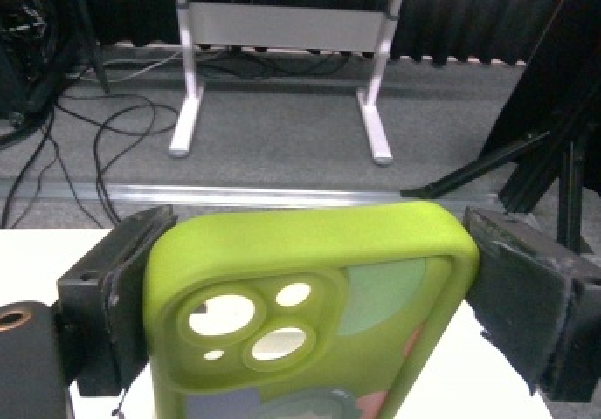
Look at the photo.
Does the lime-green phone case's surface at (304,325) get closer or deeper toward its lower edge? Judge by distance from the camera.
Deeper.
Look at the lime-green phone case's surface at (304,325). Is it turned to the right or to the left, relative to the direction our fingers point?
To the right.
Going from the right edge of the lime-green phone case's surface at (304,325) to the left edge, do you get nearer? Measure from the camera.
Yes.
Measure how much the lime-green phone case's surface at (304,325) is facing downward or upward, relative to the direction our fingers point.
15° downward.
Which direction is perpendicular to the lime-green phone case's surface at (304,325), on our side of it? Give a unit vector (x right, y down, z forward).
x=0.28, y=0.54, z=-0.80
